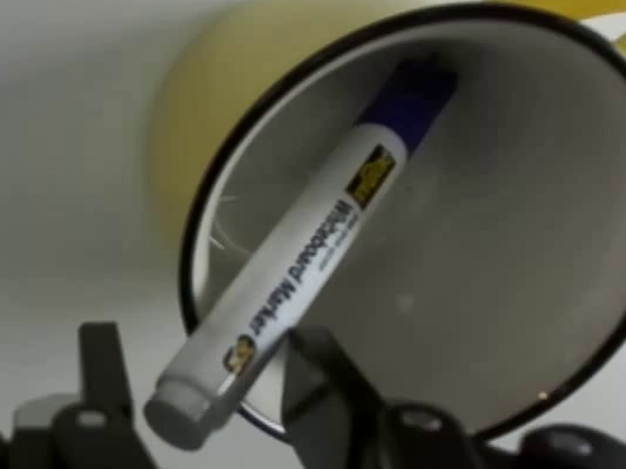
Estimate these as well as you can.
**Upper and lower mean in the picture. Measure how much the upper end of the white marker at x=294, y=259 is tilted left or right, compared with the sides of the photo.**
37 degrees right

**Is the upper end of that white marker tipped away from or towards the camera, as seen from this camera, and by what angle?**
42 degrees away

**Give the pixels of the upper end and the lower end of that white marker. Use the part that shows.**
x=441, y=63 and x=161, y=438

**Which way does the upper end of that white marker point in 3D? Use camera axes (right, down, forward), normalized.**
[0.44, -0.61, 0.66]

